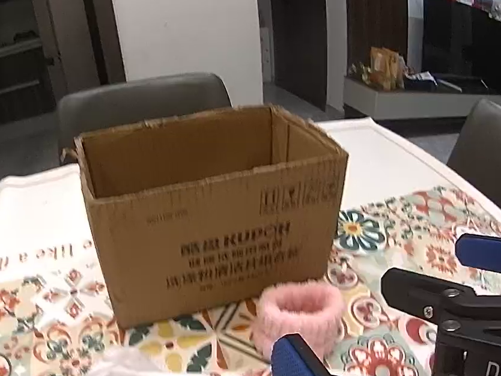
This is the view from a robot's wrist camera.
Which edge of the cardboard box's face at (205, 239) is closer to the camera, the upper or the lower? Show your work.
Normal (right, down, forward): (0.41, 0.49, -0.77)
Result: the upper edge
